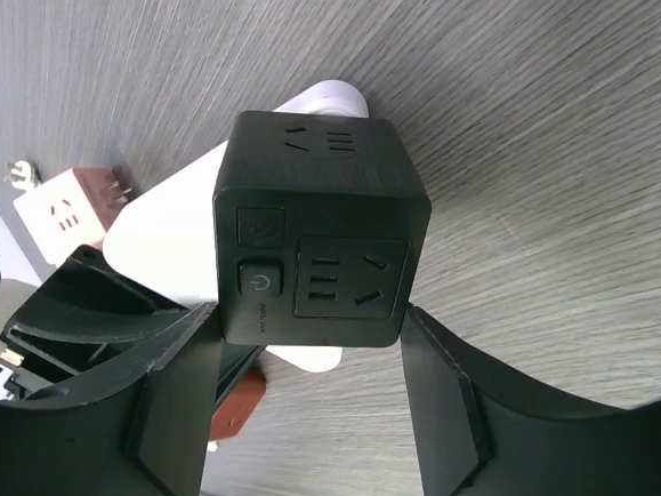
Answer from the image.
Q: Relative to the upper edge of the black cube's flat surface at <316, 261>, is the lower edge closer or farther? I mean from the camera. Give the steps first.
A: Normal (right, down, forward): (0.02, 0.53, -0.84)
Result: Farther
